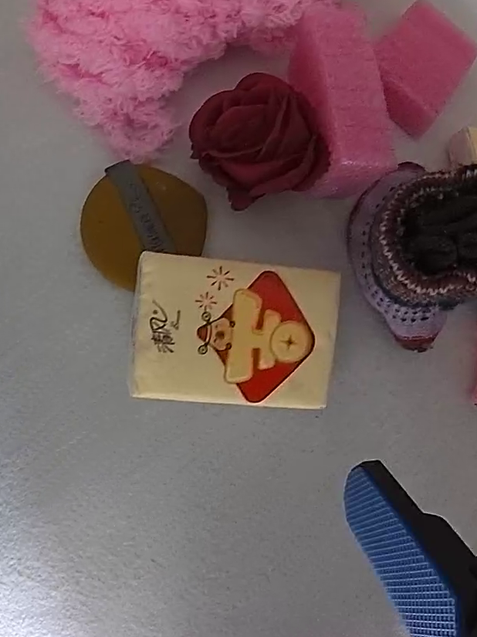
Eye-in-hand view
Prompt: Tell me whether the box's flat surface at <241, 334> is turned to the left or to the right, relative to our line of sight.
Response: Right

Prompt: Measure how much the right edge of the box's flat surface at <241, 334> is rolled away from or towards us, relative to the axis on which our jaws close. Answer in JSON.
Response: {"direction": "towards", "degrees": 2}

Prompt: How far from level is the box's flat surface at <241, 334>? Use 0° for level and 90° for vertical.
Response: 6 degrees

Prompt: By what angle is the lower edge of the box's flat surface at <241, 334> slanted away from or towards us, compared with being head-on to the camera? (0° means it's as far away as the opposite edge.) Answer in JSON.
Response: {"direction": "away", "degrees": 5}

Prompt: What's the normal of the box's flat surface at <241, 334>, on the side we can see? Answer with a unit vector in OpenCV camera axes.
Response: (0.17, 0.05, -0.98)

